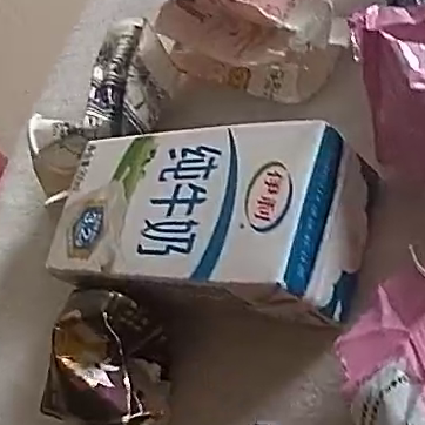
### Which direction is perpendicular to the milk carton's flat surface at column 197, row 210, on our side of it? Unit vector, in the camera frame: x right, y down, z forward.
x=-0.61, y=-0.41, z=-0.68

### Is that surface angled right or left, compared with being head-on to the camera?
left

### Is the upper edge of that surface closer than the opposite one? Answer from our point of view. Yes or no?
no

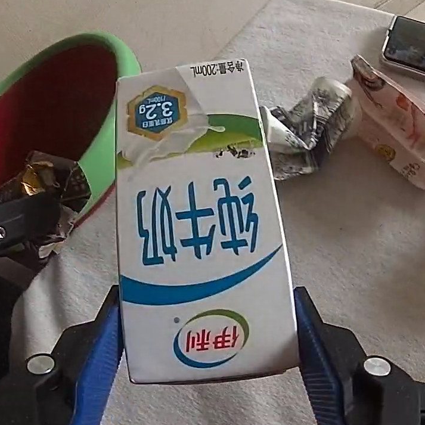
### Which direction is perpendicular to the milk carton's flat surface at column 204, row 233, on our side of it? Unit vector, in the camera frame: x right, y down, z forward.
x=-0.08, y=-0.32, z=-0.95

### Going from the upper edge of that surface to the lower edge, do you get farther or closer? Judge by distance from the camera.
closer

